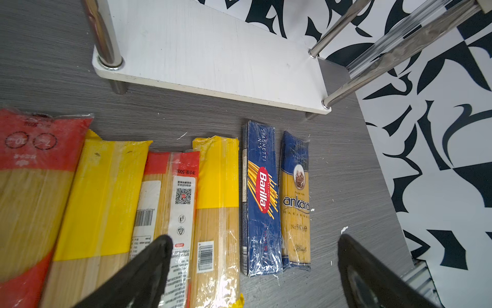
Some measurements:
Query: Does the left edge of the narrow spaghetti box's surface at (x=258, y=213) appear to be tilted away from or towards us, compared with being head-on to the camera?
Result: Towards.
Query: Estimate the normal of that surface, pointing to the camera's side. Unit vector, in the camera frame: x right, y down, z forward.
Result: x=0.42, y=-0.31, z=-0.86
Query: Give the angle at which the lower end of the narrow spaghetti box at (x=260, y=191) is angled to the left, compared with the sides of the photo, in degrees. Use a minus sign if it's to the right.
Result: 0
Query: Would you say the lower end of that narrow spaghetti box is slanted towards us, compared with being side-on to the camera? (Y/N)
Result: Y
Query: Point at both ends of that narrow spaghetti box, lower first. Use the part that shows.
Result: (x=260, y=276) and (x=260, y=121)
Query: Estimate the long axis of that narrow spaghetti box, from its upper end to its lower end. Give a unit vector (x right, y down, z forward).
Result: x=-0.03, y=0.94, z=-0.35
